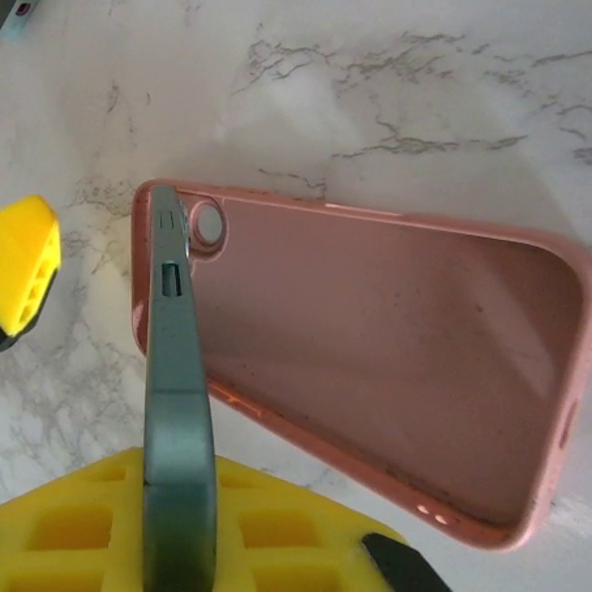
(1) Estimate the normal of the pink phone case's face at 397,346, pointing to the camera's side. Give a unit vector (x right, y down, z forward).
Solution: (-0.61, 0.12, -0.78)
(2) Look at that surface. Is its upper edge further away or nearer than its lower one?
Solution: Nearer.
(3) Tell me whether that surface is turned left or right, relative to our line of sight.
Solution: Left.
